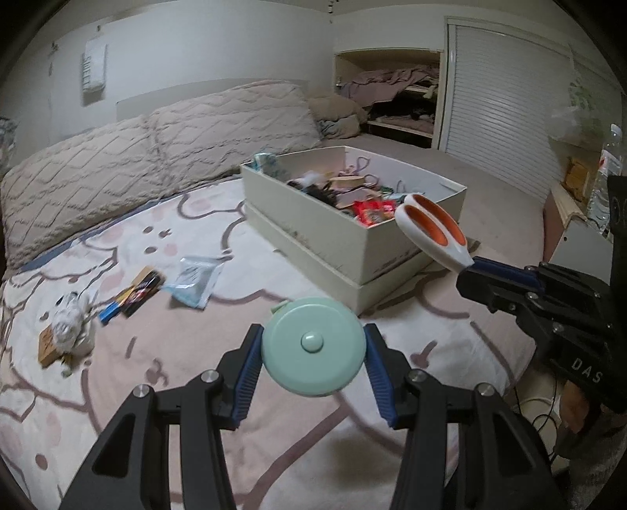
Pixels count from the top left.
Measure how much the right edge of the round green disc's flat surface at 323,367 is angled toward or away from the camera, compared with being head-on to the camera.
0 degrees
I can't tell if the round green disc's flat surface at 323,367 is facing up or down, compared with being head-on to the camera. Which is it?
Up
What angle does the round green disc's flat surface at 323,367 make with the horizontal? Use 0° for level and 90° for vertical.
14 degrees
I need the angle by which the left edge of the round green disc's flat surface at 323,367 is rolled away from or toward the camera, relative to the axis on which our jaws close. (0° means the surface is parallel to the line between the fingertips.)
4 degrees away
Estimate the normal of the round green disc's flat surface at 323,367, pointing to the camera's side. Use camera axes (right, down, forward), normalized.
x=-0.04, y=-0.64, z=-0.77
